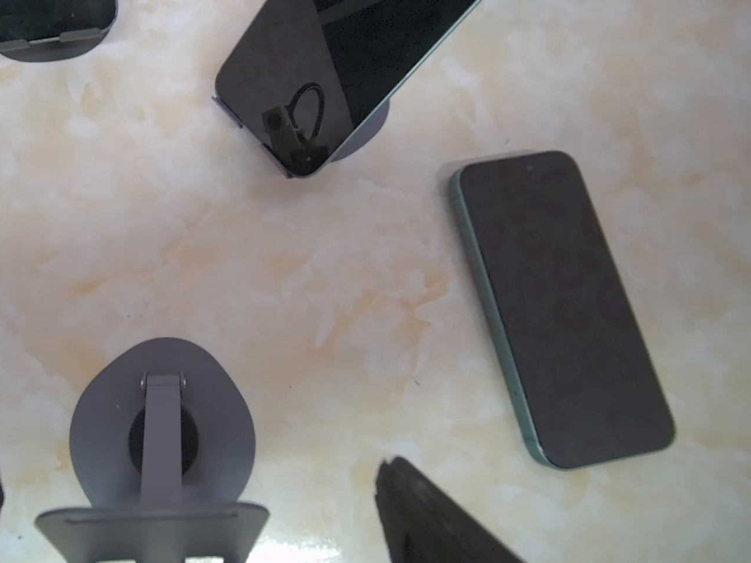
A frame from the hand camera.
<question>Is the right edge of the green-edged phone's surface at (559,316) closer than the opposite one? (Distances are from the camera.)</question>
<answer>No.</answer>
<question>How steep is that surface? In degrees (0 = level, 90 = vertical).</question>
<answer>1°.</answer>
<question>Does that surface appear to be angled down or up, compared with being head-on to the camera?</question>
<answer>Up.</answer>
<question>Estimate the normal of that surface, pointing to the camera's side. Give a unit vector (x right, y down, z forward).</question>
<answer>x=0.45, y=-0.18, z=-0.87</answer>
